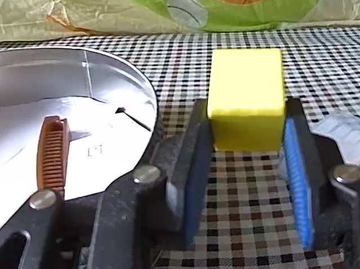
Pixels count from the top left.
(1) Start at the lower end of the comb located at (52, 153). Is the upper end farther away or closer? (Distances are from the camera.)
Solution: Farther away
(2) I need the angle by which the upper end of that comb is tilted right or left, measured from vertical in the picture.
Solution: Right by 4 degrees
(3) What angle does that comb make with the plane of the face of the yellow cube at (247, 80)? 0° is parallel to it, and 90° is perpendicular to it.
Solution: 24 degrees
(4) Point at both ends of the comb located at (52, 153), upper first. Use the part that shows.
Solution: (55, 116) and (50, 191)
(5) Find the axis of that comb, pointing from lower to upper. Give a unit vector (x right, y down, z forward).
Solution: (-0.26, -0.54, 0.80)
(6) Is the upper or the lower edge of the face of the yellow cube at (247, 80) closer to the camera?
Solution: The lower edge
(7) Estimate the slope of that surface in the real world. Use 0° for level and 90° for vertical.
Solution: 27 degrees
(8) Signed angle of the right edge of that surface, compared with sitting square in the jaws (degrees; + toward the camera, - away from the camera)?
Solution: 2
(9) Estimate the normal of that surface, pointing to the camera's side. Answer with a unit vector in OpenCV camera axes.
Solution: (-0.18, -0.46, -0.87)
